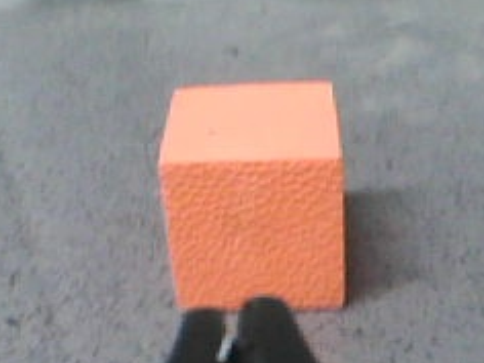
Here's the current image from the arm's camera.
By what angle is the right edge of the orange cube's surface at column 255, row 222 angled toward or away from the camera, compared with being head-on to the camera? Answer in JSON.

{"direction": "toward", "degrees": 2}

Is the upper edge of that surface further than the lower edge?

Nope

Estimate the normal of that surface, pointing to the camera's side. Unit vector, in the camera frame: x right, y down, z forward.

(-0.05, 0.50, -0.87)

